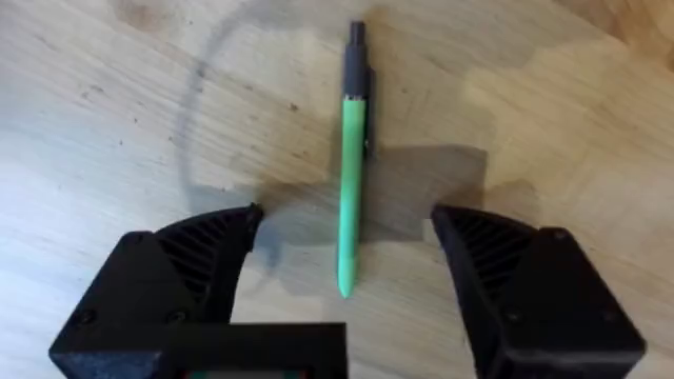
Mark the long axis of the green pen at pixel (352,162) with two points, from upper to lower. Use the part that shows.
(359,21) and (345,297)
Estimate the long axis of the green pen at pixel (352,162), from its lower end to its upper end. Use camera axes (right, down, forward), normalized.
x=0.03, y=-0.92, z=-0.39
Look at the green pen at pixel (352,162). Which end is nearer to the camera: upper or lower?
upper
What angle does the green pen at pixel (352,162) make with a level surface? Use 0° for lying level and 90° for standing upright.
0 deg
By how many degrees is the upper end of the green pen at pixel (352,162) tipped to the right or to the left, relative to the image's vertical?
3 deg right
